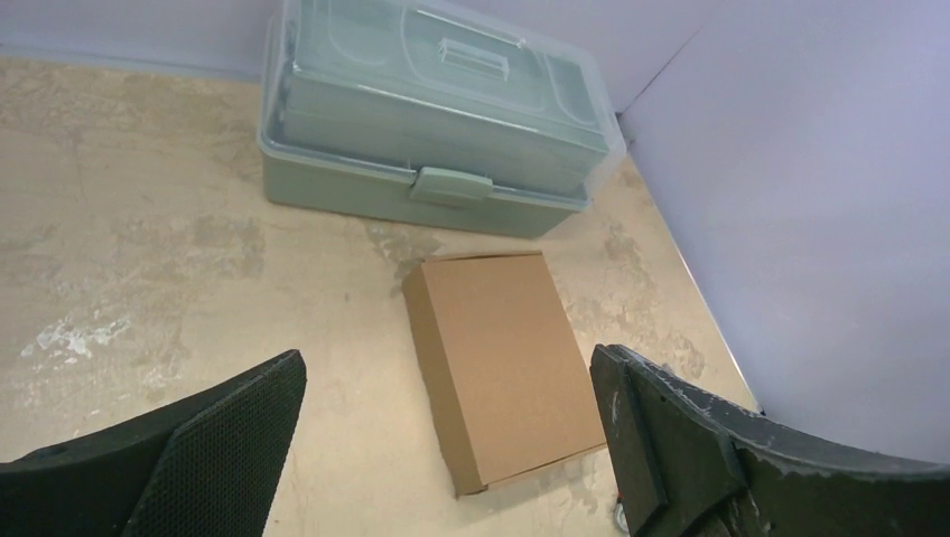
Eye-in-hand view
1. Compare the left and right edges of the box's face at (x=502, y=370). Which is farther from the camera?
right
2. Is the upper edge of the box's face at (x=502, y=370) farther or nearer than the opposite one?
farther
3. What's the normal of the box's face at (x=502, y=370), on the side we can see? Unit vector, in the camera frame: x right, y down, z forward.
[0.43, -0.46, -0.78]
